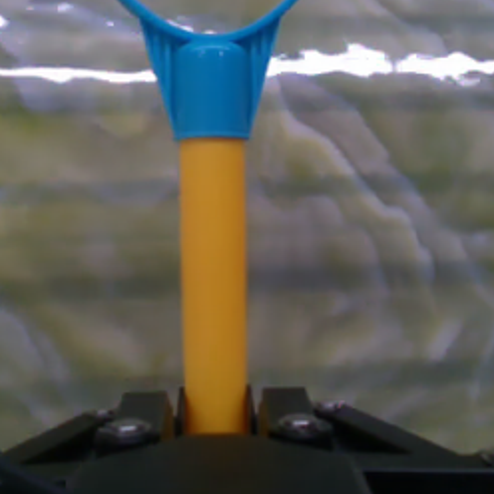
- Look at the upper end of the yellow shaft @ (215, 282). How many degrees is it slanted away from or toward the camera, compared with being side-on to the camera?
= Toward the camera by 5 degrees
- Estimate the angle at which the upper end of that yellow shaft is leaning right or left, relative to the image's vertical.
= Left by 2 degrees
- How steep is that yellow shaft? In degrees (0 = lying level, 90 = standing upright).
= 20 degrees
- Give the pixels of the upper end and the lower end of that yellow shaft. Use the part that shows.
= (211, 139) and (220, 433)
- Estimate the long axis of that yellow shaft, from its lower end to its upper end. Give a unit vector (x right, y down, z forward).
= [-0.04, -1.00, -0.04]
